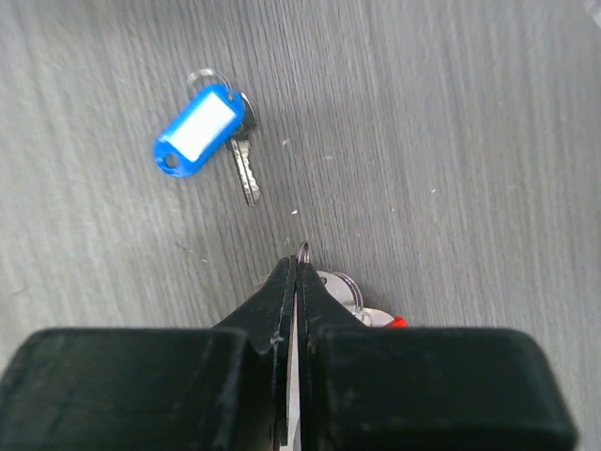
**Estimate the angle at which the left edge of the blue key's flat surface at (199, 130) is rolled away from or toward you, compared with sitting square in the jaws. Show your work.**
Normal (right, down, forward): x=0.17, y=0.12, z=-0.98
Line between the fingertips: x=1.00, y=0.01, z=0.00
Result: 10 degrees toward.

